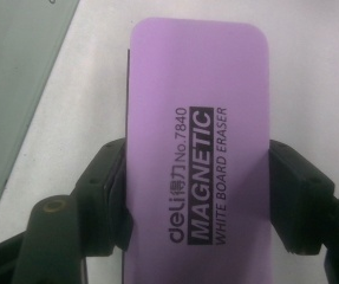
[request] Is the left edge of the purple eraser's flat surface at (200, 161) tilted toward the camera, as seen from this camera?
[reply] Yes
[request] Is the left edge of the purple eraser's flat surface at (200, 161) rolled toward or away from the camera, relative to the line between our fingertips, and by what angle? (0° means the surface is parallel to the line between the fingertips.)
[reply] Toward the camera by 5 deg
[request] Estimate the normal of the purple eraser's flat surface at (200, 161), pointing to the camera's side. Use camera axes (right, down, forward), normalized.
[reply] [0.08, -0.12, -0.99]
